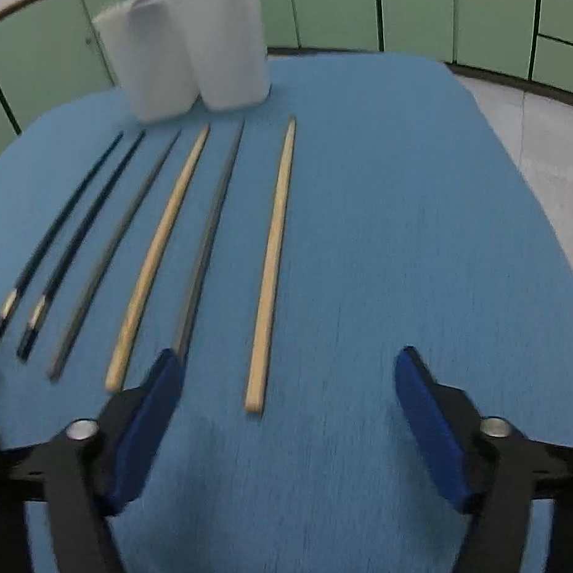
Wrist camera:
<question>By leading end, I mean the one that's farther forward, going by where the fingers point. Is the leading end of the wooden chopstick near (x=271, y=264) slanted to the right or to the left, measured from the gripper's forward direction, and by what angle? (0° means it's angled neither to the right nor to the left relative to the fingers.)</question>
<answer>Right by 5°.</answer>
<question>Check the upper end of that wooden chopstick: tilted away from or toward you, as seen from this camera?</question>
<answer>Away.</answer>
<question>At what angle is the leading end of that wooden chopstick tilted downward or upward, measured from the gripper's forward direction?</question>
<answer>Up by 32°.</answer>
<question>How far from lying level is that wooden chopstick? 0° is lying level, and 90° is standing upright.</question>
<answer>0°.</answer>
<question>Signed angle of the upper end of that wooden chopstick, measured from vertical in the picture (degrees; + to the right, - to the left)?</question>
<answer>7</answer>
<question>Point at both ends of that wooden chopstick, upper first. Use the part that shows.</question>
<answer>(x=292, y=116) and (x=253, y=412)</answer>
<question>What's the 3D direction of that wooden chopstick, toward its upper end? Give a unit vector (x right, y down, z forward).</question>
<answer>(0.07, -0.79, 0.61)</answer>
